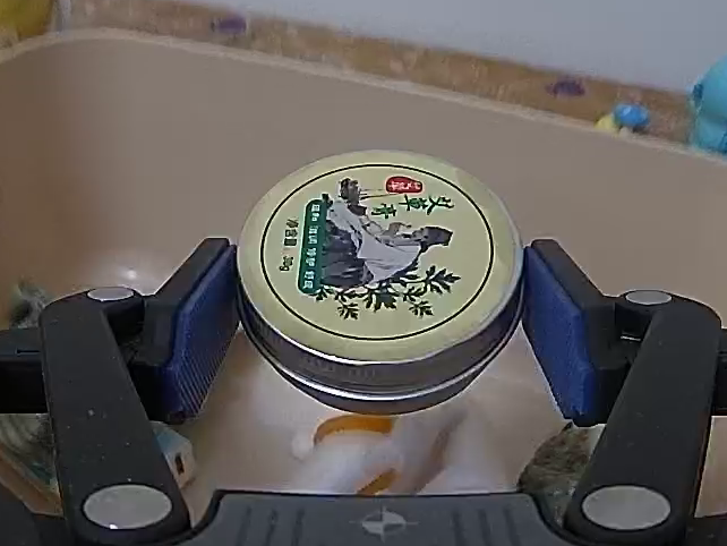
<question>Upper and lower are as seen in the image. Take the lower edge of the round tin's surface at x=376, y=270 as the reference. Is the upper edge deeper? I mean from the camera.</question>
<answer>Yep</answer>
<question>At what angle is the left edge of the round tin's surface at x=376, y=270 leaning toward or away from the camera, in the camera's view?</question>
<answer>Away by 2 deg</answer>
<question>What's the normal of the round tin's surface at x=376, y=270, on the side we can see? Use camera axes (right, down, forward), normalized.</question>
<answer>[-0.04, -0.60, -0.80]</answer>
